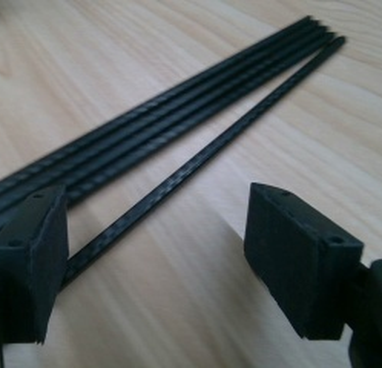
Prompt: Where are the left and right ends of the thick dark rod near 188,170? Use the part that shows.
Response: 56,281 and 343,38

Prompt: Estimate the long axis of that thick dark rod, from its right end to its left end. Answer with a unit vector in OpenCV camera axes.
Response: [-0.67, 0.60, -0.44]

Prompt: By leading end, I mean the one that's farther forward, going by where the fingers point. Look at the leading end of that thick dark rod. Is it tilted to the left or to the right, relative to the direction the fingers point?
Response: To the right

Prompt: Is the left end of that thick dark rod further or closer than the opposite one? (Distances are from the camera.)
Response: Closer

